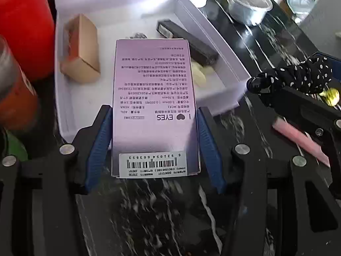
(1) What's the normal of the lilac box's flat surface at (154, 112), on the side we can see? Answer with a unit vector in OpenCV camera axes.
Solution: x=0.14, y=-0.15, z=-0.98
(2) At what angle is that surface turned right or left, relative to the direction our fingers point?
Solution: 3 degrees right
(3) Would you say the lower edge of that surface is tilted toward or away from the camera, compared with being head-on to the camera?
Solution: toward
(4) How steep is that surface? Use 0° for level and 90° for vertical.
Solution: 15 degrees
